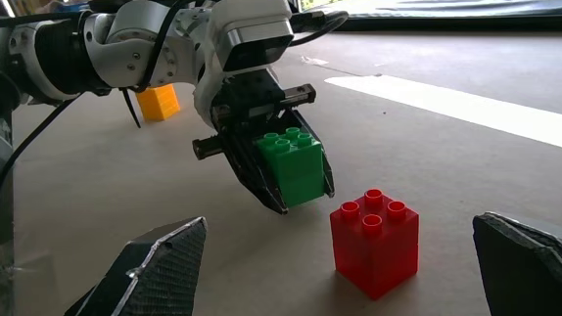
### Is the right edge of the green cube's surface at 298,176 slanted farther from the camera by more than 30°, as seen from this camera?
No

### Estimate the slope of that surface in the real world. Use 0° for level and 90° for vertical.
86°

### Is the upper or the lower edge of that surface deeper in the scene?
Lower

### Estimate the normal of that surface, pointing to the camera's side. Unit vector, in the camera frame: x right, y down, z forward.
(0.31, 0.32, -0.90)

